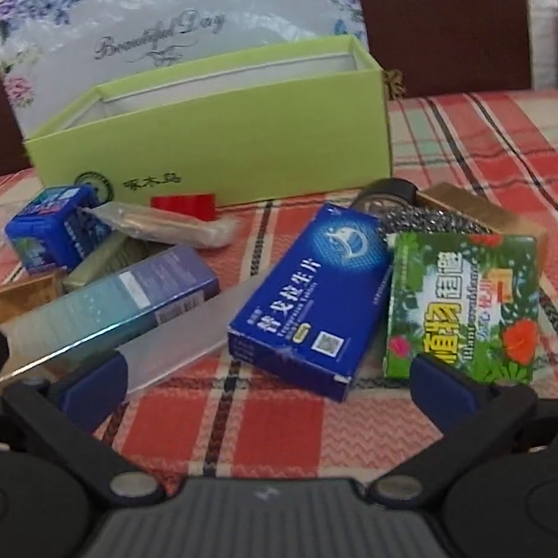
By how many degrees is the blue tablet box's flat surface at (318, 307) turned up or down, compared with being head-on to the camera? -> 42° up
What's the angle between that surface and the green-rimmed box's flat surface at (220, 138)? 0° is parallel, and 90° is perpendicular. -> 86°
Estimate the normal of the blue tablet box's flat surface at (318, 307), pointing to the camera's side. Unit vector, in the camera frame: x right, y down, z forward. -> (-0.01, -0.72, -0.70)
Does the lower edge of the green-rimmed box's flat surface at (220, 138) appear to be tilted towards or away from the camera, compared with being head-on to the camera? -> away from the camera
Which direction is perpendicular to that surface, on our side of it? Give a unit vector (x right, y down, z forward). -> (-0.04, 0.65, -0.76)
